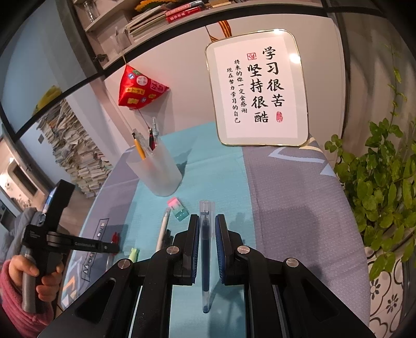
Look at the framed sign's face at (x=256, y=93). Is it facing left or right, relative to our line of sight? Left
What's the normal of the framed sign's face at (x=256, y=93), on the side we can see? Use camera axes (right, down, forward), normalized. (-0.48, 0.35, -0.81)
